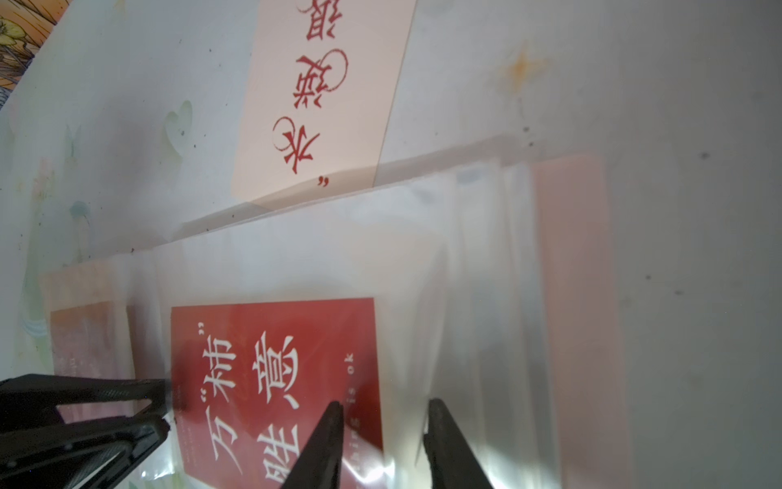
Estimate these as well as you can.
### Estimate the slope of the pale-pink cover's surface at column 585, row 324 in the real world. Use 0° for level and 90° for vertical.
0°

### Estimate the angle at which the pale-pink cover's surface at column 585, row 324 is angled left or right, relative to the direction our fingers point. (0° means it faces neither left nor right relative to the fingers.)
29° left

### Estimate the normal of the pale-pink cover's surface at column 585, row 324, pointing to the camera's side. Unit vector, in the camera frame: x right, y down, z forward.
[-0.43, -0.01, -0.90]

